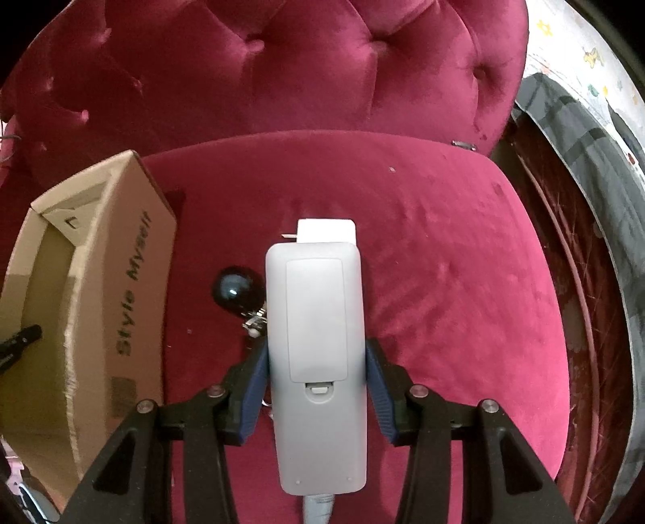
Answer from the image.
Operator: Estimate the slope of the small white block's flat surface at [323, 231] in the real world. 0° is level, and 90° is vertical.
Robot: 3°
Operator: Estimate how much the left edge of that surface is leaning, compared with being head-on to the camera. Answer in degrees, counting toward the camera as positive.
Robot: -1
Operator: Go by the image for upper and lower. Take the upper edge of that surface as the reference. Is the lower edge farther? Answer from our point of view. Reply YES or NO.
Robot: NO
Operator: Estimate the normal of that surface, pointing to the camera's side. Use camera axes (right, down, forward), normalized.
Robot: x=-0.01, y=-0.43, z=-0.90
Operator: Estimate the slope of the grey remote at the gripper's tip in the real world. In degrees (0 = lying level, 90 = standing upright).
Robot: 12°
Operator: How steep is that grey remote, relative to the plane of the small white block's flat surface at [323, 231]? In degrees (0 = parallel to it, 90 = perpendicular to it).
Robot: 12°
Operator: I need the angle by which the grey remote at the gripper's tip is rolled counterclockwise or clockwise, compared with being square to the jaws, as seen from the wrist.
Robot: Counterclockwise by 3°
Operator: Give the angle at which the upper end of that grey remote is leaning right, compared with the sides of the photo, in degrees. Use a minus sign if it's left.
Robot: -3
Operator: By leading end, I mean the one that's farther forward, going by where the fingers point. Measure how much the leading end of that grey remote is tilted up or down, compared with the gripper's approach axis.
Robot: Up by 66°
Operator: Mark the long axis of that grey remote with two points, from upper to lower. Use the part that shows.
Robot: [311, 218] and [324, 523]
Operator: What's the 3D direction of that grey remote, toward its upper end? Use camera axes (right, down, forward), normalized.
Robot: x=-0.05, y=-0.97, z=0.23
